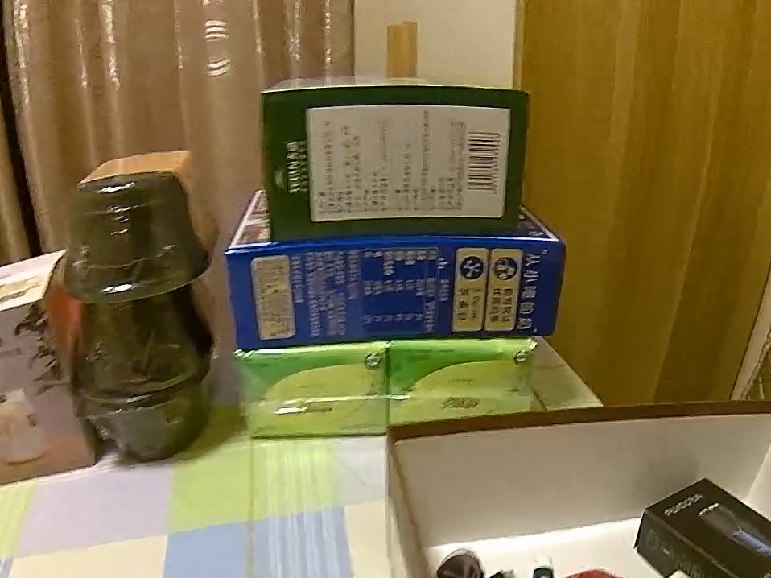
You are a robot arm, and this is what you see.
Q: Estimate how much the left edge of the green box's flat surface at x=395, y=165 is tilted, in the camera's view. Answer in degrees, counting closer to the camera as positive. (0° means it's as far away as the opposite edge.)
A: 6
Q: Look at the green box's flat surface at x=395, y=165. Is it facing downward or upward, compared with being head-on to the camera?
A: Down
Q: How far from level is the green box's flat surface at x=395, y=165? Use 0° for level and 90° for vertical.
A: 89 degrees
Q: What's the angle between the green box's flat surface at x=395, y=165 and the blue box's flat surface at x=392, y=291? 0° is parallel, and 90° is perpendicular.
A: 0 degrees
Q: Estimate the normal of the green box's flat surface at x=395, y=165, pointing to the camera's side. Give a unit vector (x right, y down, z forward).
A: [0.10, 0.37, -0.92]
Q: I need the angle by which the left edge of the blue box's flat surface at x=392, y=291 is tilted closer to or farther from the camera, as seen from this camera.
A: 6 degrees closer
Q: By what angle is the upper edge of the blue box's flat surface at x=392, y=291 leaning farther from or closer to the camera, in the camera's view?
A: 22 degrees closer
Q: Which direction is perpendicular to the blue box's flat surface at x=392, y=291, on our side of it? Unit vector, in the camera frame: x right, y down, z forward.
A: [0.09, 0.37, -0.92]
